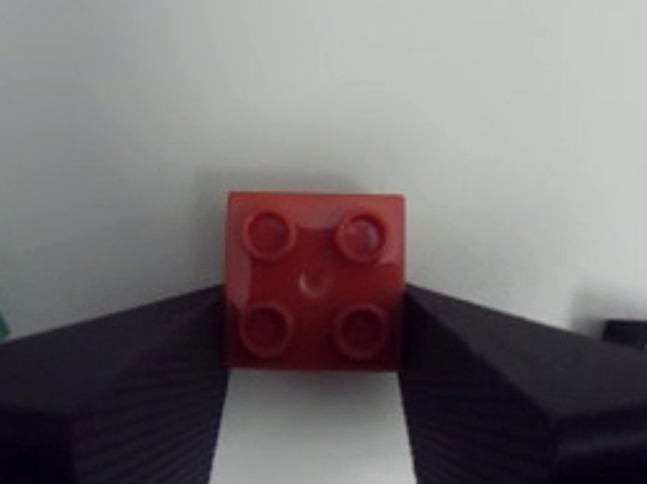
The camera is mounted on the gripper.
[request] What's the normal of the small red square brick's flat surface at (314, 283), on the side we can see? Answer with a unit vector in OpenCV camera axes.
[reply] [0.00, 0.03, -1.00]
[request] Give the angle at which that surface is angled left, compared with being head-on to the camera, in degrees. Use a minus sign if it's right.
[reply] 1
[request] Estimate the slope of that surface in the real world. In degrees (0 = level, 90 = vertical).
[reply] 7 degrees
